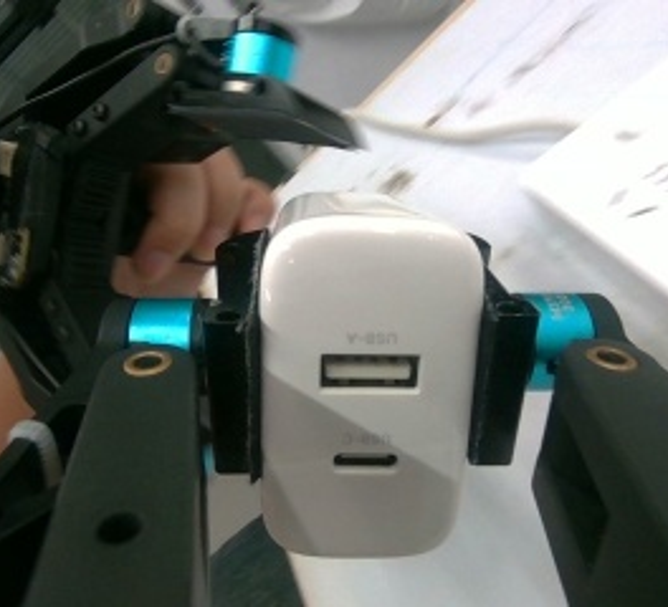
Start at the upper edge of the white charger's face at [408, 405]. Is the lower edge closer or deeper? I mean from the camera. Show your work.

Normal (right, down, forward): x=0.04, y=0.16, z=-0.99
Result: deeper

